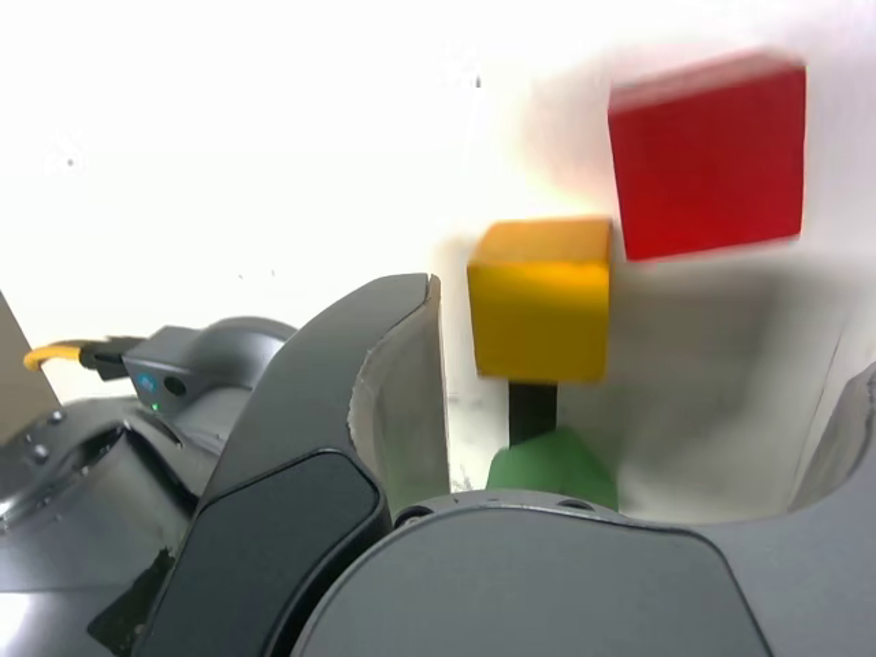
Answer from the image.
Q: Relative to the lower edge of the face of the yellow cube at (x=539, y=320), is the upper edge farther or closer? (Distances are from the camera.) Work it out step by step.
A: Normal (right, down, forward): [-0.28, 0.50, -0.82]
Result: closer
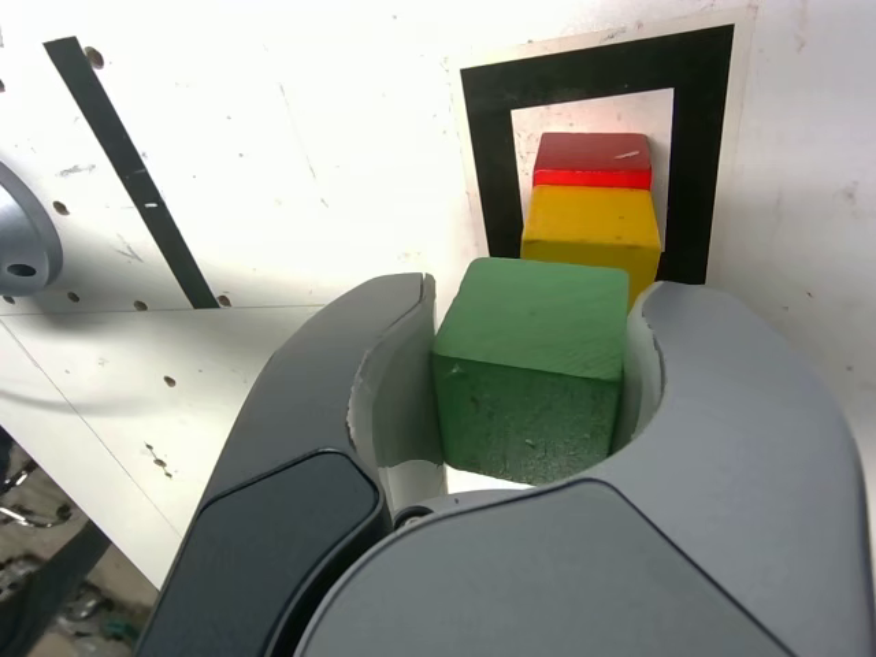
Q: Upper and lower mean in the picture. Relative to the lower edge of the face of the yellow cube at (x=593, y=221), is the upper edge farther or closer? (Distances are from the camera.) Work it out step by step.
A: Normal (right, down, forward): [-0.08, -0.77, -0.64]
Result: farther
